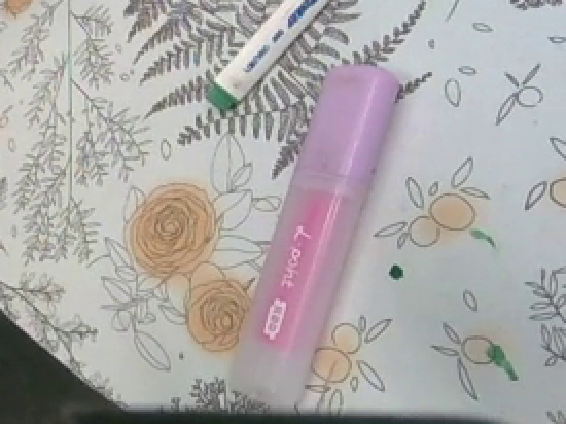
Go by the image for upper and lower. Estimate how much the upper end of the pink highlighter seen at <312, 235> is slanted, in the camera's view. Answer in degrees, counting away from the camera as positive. 7
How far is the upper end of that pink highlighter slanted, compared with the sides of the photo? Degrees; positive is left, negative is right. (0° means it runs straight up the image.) -17
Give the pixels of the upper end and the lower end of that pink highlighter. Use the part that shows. <365, 65> and <260, 401>
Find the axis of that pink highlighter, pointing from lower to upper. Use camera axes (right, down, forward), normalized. (0.29, -0.95, 0.14)
